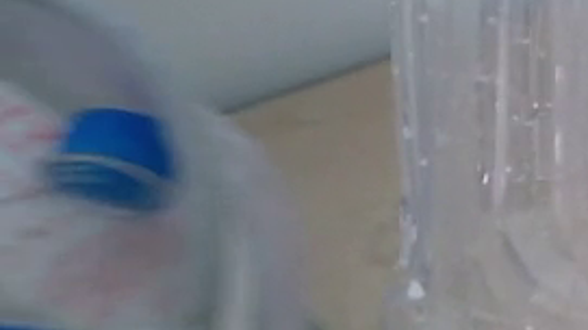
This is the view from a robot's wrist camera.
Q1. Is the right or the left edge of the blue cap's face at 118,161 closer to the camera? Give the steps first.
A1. Normal (right, down, forward): [-0.16, -0.46, -0.87]
Result: Right.

